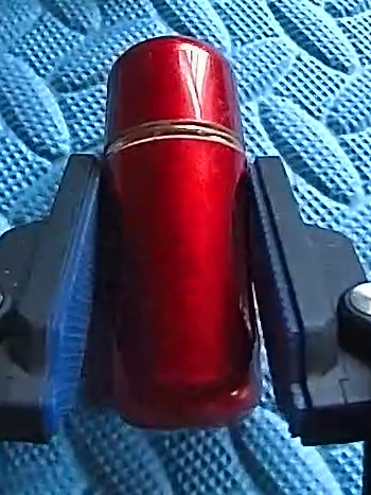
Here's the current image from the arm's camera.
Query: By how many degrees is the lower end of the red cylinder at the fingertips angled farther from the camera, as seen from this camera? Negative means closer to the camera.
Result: -17
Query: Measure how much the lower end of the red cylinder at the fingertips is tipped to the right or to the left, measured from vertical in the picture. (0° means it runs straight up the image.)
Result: To the right by 3 degrees.
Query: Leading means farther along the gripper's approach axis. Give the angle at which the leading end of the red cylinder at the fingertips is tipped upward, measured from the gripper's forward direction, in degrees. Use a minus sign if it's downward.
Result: 40
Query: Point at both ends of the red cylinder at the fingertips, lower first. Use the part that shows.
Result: (186, 428) and (167, 37)
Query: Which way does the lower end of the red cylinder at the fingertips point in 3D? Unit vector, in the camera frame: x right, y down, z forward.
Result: (0.05, 0.97, -0.24)
